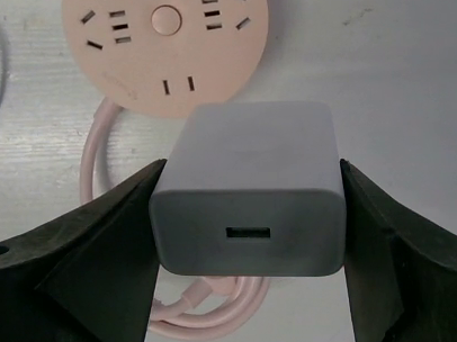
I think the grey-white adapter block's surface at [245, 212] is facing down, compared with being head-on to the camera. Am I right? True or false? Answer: True
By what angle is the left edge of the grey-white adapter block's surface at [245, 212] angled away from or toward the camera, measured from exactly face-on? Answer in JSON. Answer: {"direction": "away", "degrees": 7}
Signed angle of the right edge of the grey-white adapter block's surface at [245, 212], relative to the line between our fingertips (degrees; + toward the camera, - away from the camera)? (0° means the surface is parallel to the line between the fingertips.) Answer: 2
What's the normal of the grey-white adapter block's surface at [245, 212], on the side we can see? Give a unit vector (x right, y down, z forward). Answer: (-0.13, 0.51, -0.85)
